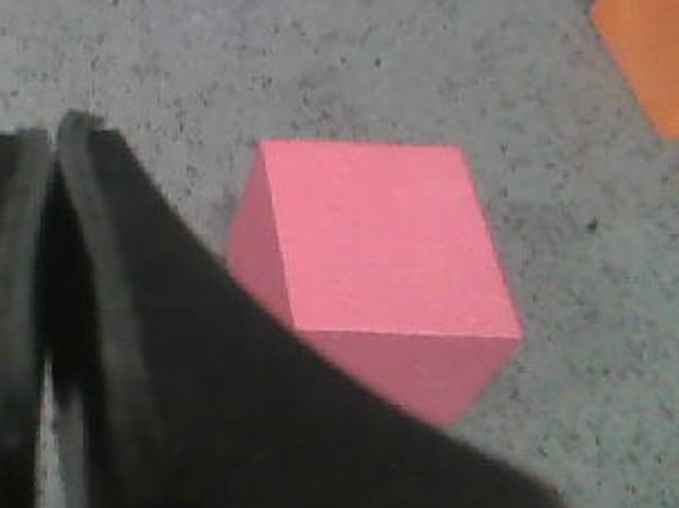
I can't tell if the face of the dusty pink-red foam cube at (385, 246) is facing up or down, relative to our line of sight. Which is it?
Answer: up
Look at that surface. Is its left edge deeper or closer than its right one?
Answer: closer
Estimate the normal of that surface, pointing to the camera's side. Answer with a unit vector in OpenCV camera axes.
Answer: x=0.25, y=-0.51, z=-0.82
